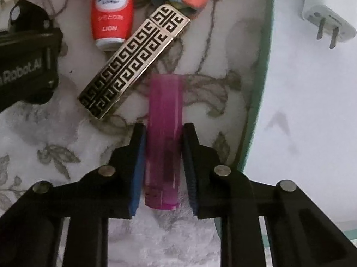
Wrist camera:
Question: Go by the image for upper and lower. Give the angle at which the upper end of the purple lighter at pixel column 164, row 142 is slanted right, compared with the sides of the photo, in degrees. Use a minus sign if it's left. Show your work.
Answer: Ends: upper column 167, row 74; lower column 160, row 209
Result: 3

